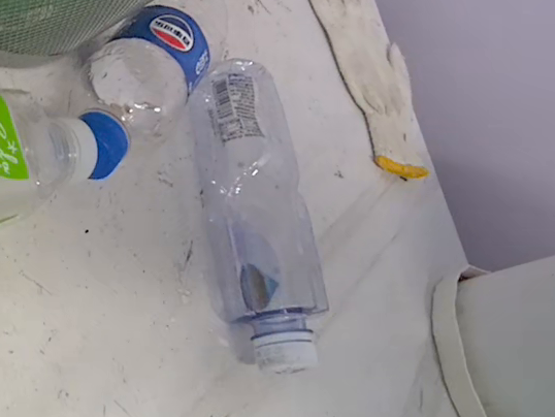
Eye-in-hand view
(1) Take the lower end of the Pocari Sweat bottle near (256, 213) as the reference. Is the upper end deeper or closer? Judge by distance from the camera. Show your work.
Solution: Ends: upper (225, 63); lower (288, 372)
Axis, lower to upper (right, down, forward): (-0.19, -0.94, 0.27)
Result: deeper
